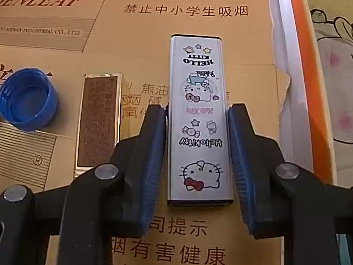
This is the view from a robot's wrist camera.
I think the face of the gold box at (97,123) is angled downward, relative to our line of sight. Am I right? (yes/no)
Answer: No
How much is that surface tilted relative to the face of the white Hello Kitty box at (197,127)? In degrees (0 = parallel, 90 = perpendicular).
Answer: 5°
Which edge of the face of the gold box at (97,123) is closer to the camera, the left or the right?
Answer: Right
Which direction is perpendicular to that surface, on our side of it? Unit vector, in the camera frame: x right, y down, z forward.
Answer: (-0.10, -0.35, -0.93)
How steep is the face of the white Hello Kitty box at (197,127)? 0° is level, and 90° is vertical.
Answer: 5°
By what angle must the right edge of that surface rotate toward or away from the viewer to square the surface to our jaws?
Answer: Turn it 3° toward the viewer
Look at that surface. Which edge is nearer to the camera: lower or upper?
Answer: Lower
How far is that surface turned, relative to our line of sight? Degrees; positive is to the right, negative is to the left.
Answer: 4
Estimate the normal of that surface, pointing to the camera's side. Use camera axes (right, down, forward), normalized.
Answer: (0.00, -0.35, -0.94)
